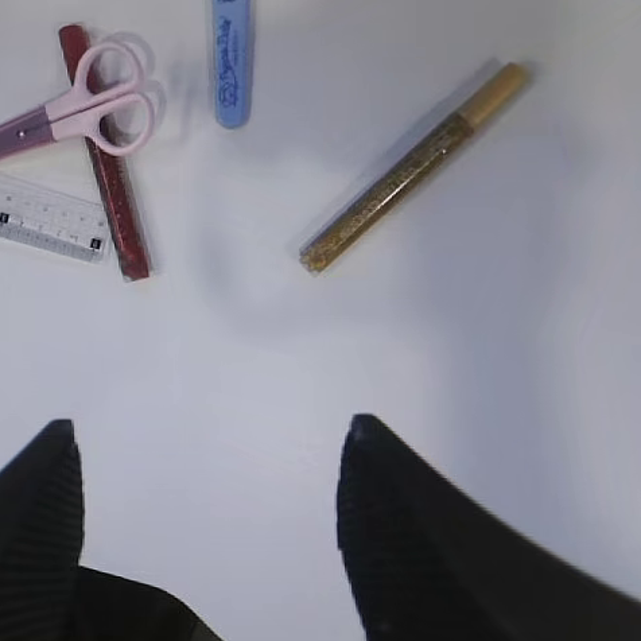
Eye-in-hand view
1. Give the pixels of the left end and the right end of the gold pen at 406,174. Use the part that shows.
305,266 and 523,68
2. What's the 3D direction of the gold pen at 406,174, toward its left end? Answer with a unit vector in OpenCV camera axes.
[-0.74, 0.66, 0.11]
